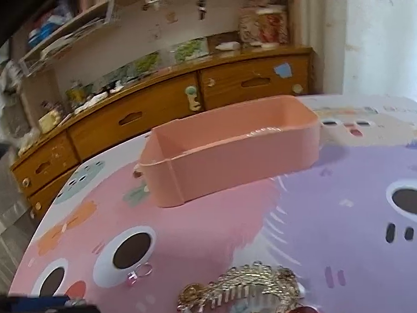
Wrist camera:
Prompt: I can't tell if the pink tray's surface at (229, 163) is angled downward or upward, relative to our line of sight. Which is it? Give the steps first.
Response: Normal (right, down, forward): [0.06, 0.42, -0.91]
Result: down

